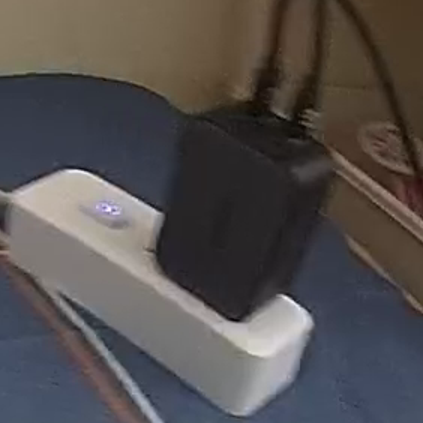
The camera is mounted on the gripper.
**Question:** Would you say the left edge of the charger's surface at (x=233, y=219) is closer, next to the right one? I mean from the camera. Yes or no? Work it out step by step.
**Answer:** Normal (right, down, forward): (-0.44, 0.30, -0.84)
Result: No

